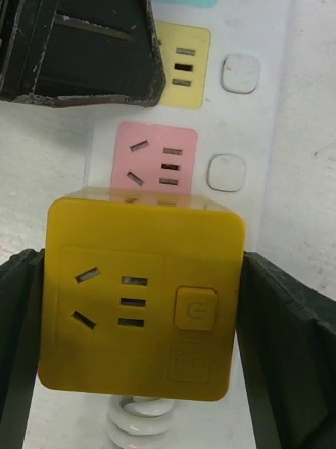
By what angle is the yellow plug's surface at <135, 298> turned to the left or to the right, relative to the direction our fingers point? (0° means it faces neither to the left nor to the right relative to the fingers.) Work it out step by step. Normal (right, down, forward): [0.07, 0.13, -0.99]
Fingers: [-0.03, -0.80, 0.60]
Result: 1 degree to the right
